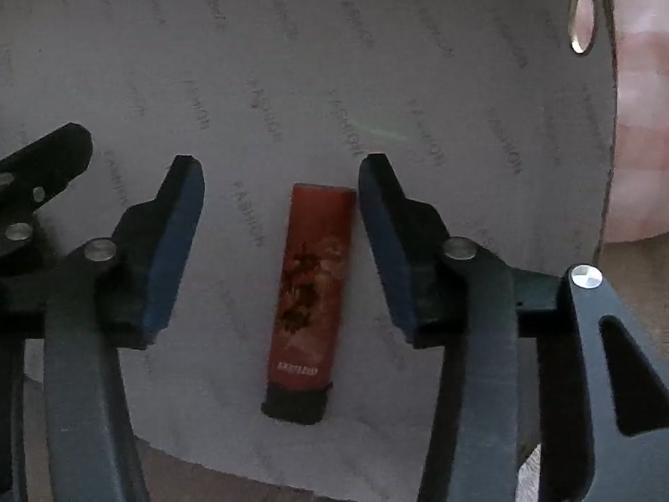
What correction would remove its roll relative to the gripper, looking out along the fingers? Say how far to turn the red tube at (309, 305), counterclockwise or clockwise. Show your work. Ends: upper (324, 186); lower (292, 422)
Axis, lower to upper (right, down, forward): x=0.11, y=-0.98, z=-0.14
Fingers: x=-0.11, y=-0.65, z=0.75
Result: turn it 8° counterclockwise
